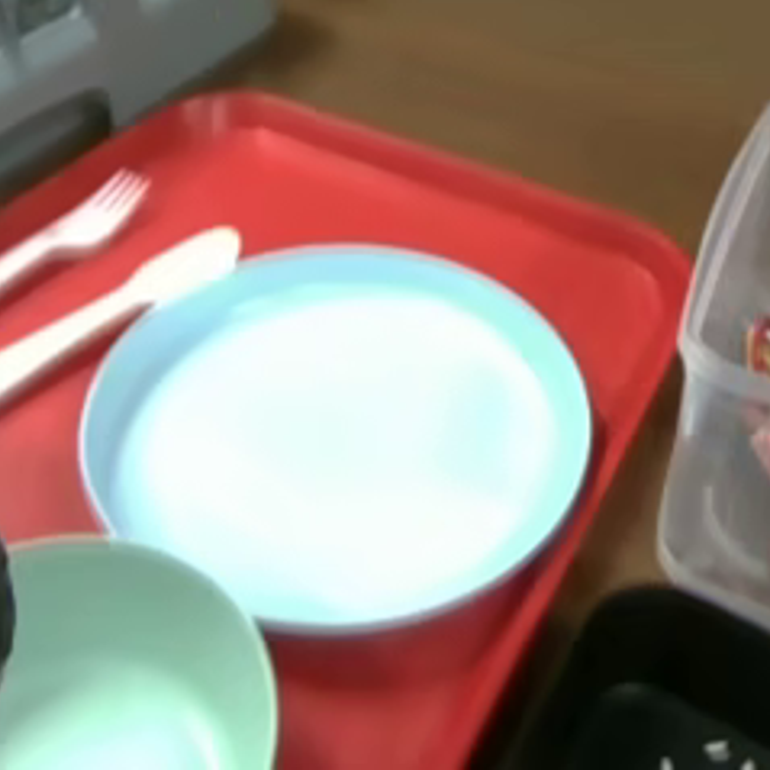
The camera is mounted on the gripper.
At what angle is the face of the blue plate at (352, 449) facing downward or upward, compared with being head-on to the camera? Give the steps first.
Normal (right, down, forward): (0.01, -0.69, -0.72)
Result: up by 40°
